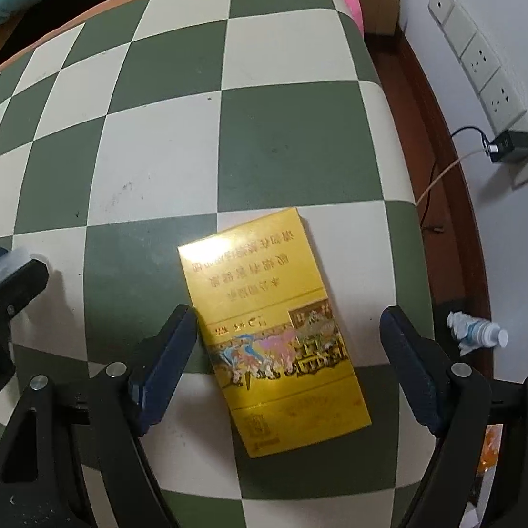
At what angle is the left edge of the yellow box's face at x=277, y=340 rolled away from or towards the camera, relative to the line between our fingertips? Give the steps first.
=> Normal (right, down, forward): (-0.11, -0.13, -0.99)
Line between the fingertips: (1.00, 0.01, -0.08)
Result: 2° away
